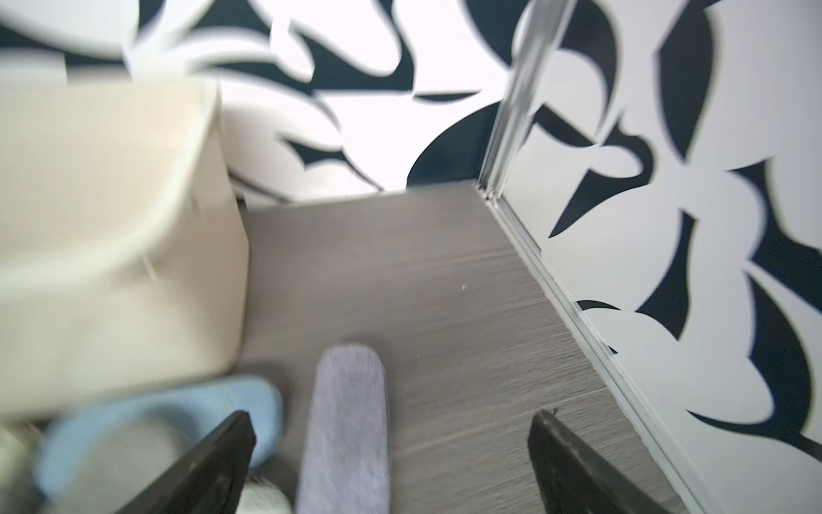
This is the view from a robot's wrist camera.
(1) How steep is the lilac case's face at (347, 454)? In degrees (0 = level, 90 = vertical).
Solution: 5 degrees
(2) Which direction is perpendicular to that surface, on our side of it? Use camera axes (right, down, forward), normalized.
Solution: x=0.13, y=-0.64, z=-0.76
